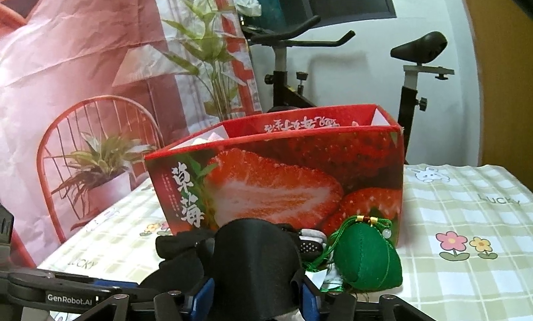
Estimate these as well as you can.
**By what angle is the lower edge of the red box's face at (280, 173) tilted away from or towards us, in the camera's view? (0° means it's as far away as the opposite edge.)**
away by 22°

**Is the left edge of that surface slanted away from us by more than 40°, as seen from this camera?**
no

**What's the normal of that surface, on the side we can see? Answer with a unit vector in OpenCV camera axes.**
(-0.33, 0.31, -0.89)

